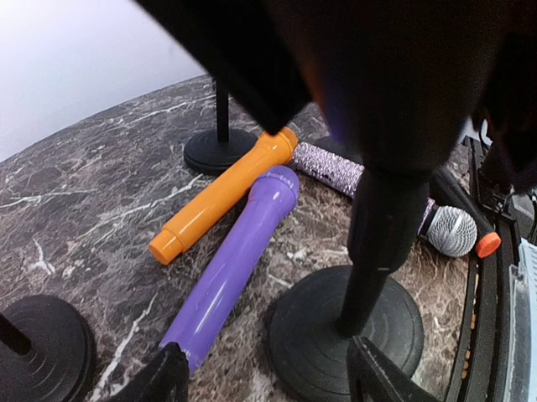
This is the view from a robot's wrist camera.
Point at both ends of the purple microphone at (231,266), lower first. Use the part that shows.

(175,364) and (287,167)

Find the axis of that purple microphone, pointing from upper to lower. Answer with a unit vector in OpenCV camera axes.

(-0.36, 0.63, -0.69)

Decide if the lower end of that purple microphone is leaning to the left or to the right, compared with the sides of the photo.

left

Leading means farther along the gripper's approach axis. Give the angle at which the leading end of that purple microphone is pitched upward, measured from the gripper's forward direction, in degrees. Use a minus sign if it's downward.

19

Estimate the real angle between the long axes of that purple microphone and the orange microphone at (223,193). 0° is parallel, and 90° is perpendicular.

10 degrees

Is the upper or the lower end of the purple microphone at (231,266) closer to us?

lower

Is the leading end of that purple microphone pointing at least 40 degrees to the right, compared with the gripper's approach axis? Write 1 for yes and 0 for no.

0

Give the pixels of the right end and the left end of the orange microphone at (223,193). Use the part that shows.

(292,131) and (155,257)

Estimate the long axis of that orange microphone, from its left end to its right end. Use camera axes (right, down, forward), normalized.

(0.52, -0.58, 0.63)

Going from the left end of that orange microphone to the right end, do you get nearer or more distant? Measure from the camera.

more distant

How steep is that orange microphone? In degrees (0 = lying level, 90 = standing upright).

5 degrees

